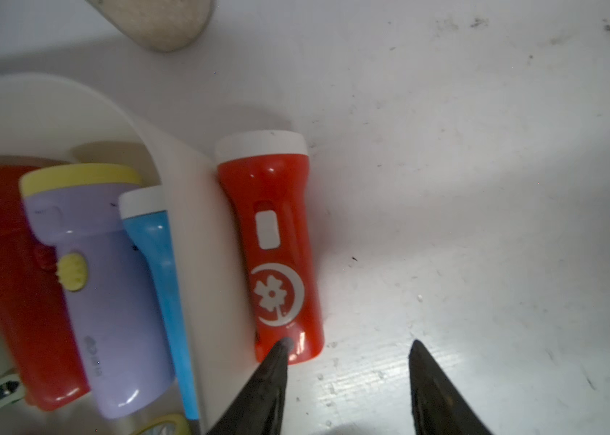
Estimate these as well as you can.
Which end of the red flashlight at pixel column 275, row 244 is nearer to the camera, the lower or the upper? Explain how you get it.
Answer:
Ends: upper column 254, row 131; lower column 297, row 364
Axis, lower to upper (right, down, forward): [-0.17, -0.98, -0.13]
Result: Upper.
